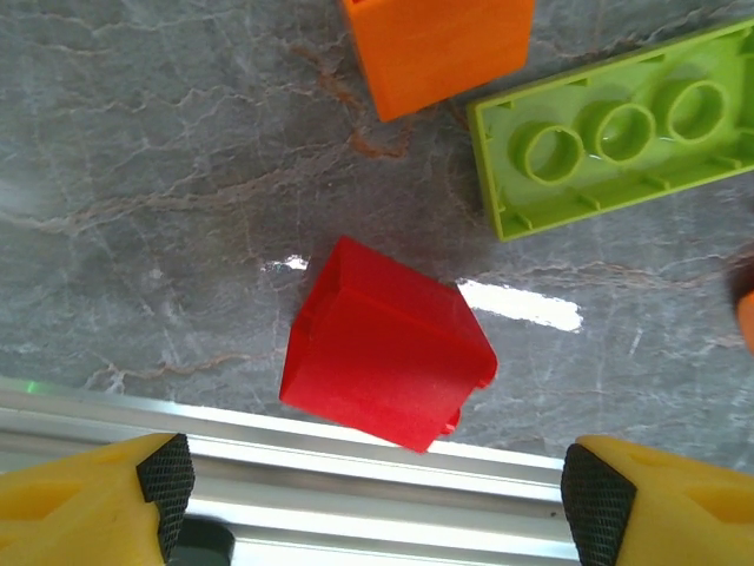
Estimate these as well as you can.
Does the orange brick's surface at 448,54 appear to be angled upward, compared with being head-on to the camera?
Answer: no
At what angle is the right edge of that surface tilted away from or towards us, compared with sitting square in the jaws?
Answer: 17° away
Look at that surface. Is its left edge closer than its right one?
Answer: yes
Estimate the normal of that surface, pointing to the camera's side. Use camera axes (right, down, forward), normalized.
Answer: x=0.31, y=0.89, z=-0.34
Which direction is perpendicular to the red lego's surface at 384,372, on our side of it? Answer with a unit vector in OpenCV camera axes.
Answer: x=0.04, y=0.41, z=-0.91
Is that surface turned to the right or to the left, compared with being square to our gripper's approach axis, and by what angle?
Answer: 3° right
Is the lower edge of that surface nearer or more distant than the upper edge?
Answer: more distant
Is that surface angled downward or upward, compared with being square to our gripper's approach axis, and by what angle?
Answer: 1° up
